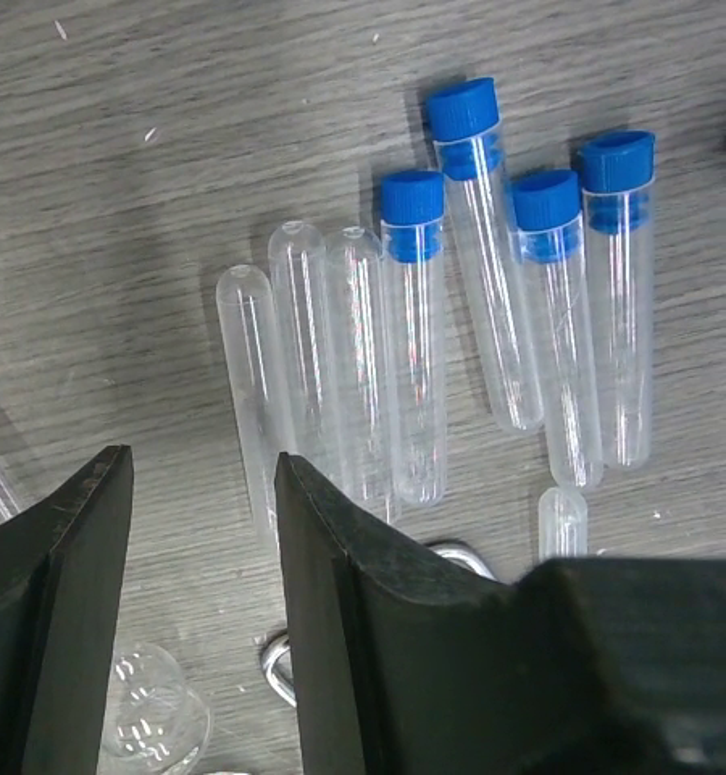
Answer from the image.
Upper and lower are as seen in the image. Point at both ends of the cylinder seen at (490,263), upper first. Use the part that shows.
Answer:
(455,85) and (522,433)
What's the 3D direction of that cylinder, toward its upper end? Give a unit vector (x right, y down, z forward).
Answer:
x=-0.26, y=-0.78, z=-0.57
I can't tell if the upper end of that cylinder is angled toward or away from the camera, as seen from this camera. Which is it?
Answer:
toward
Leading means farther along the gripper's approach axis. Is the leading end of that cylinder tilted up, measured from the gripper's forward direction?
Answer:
yes
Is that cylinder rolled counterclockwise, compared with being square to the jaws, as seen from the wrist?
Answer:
yes
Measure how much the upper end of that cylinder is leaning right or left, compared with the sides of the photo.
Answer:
left by 11 degrees
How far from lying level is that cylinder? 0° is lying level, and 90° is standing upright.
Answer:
5 degrees
